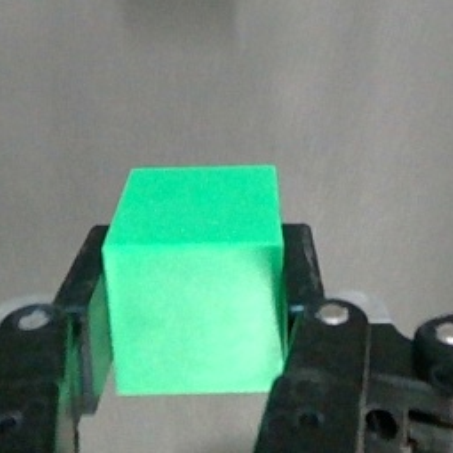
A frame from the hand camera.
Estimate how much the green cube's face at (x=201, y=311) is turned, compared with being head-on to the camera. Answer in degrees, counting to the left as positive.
2
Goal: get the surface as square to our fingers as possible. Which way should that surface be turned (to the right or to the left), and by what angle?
Turn it left by 2°.
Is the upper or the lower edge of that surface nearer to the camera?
Upper.
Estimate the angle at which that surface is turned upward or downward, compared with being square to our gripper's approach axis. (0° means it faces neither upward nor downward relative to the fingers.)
Down by 3°.
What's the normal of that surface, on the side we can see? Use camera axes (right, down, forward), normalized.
x=0.00, y=0.40, z=-0.91
